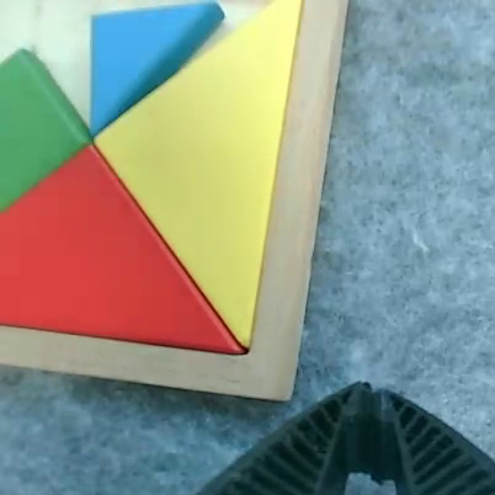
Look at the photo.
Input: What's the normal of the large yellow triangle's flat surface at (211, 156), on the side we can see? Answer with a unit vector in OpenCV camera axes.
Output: x=-0.33, y=-0.21, z=-0.92
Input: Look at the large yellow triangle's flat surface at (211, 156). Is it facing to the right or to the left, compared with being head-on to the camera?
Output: to the left
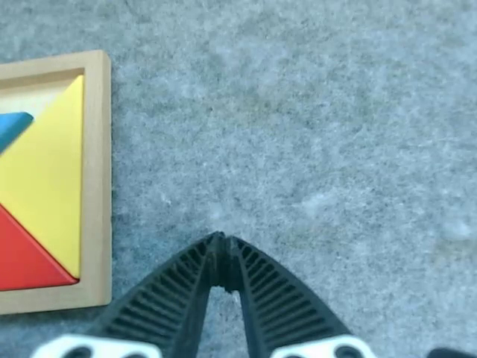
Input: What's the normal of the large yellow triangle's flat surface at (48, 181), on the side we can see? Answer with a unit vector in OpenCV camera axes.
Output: x=-0.09, y=-0.24, z=-0.97
